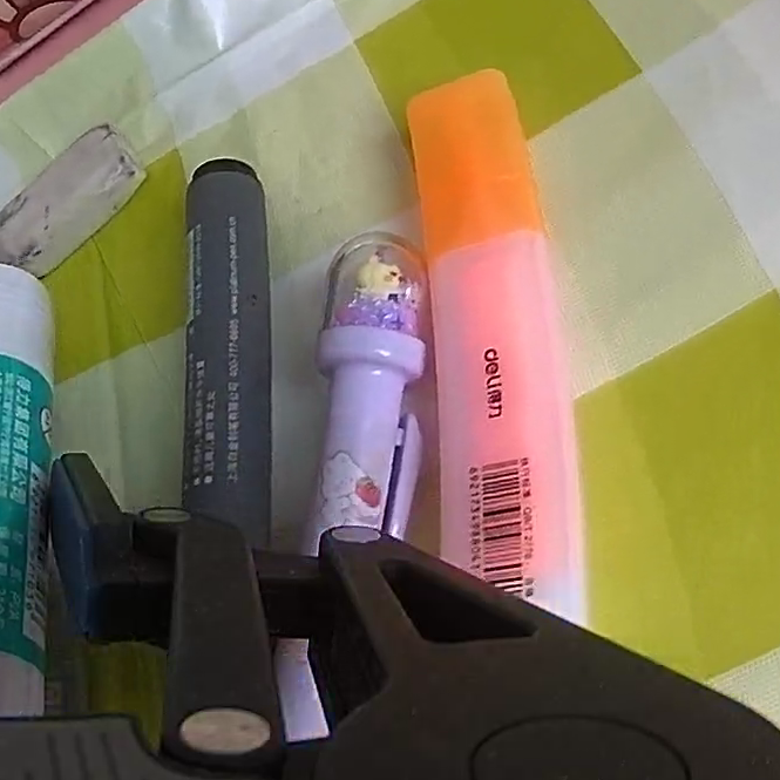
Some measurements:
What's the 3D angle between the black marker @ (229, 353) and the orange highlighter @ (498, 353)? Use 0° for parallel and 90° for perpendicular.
8°.

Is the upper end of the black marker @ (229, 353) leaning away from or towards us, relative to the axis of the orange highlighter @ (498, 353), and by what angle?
Away from us by 7°.

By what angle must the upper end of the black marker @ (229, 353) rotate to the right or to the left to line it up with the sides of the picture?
Turn it to the right by 1°.

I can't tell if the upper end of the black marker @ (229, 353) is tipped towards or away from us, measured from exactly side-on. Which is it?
Away from us.

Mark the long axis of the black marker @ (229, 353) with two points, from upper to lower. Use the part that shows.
(220, 158) and (228, 547)

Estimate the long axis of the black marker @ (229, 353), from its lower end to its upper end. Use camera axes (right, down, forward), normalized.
x=-0.12, y=-0.86, z=0.50

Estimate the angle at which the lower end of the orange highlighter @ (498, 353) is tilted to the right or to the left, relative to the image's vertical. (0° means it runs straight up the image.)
To the right by 6°.

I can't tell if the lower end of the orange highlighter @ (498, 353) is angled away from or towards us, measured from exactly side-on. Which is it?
Towards us.

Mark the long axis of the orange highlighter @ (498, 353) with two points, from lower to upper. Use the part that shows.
(511, 631) and (449, 79)

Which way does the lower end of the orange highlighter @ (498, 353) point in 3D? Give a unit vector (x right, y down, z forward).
x=0.05, y=0.91, z=-0.40

